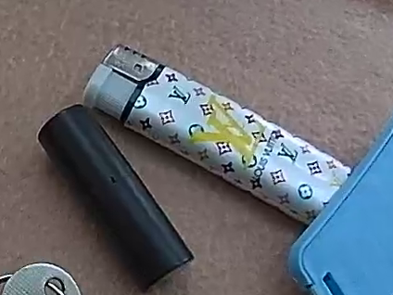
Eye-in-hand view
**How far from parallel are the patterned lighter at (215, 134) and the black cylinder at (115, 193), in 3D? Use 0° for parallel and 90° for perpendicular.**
26°

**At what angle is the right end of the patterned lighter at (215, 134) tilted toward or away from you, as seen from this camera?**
0°

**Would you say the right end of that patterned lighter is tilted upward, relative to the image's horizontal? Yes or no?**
No

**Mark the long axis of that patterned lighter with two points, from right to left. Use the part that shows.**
(333, 203) and (94, 69)

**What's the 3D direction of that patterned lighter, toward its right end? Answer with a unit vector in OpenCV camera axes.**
[0.88, 0.48, -0.02]

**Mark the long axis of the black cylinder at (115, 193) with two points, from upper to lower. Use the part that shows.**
(58, 113) and (171, 275)

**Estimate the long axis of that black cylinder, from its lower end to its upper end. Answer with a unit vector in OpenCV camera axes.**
[-0.60, -0.77, 0.22]

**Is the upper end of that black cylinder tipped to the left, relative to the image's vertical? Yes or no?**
Yes

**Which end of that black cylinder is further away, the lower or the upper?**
Upper

